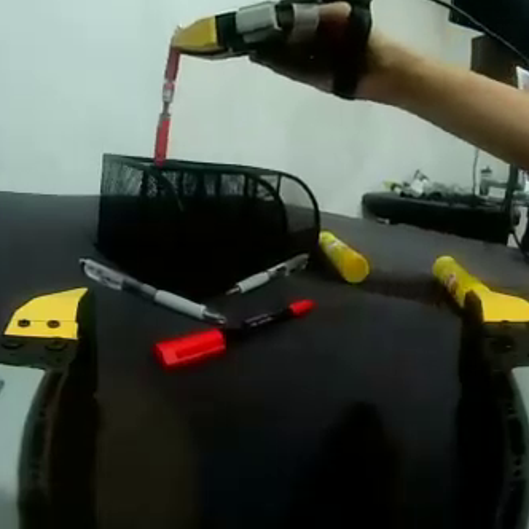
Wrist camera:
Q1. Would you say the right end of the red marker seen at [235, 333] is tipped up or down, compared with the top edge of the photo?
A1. Up

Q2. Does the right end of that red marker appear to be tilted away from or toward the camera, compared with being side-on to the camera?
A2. Away

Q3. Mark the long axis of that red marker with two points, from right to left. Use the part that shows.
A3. [312, 300] and [157, 358]

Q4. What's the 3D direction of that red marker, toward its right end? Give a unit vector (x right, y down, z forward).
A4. x=0.63, y=-0.15, z=0.76

